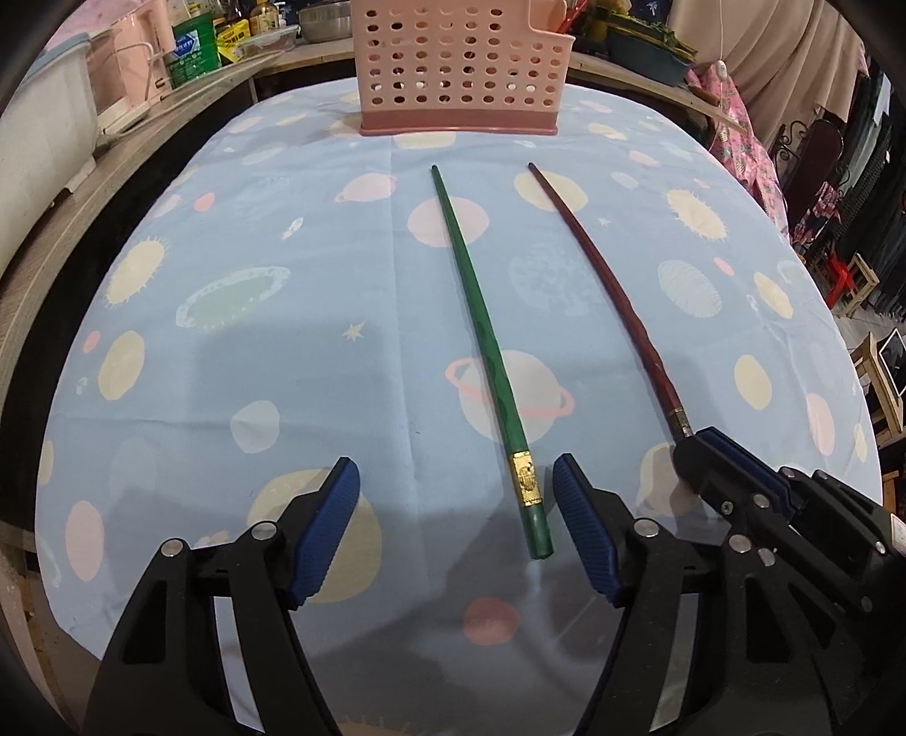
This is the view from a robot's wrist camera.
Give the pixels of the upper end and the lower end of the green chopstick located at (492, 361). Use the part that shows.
(433, 166) and (543, 558)
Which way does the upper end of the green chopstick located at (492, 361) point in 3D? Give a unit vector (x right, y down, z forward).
(-0.19, -0.86, 0.47)
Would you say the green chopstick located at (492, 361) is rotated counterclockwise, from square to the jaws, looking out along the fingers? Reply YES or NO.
YES
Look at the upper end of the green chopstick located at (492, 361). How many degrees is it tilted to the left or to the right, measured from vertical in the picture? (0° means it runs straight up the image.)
16 deg left.
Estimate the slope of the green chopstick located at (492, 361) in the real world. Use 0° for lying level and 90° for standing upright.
1 deg.
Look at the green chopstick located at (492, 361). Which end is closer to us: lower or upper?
Lower.
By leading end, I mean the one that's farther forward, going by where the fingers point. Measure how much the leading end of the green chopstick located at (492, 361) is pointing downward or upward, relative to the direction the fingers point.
46 deg up.
